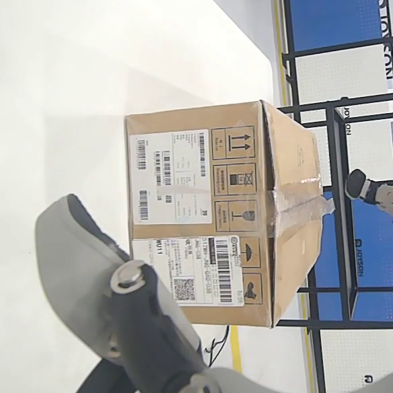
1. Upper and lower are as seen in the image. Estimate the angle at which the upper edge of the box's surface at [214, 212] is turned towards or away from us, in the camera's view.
6 deg towards.
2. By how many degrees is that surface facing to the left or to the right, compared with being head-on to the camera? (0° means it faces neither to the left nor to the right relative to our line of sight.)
27 deg left.
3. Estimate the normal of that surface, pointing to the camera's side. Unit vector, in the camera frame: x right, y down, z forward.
[-0.50, 0.05, -0.87]
